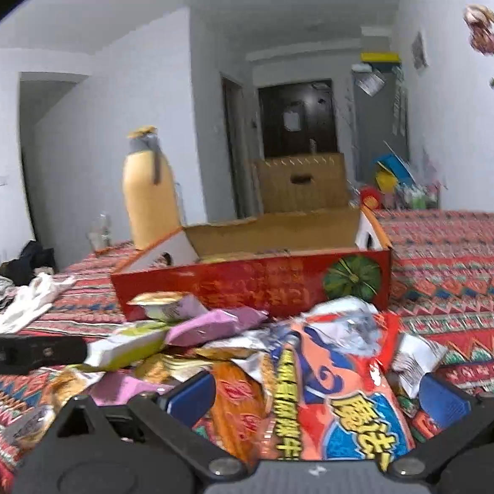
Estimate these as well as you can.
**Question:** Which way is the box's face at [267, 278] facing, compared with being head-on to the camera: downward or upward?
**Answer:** down

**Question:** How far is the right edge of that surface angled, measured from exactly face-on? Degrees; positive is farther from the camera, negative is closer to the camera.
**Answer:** -10

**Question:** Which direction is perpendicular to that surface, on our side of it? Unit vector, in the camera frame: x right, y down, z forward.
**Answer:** [-0.23, 0.32, -0.92]

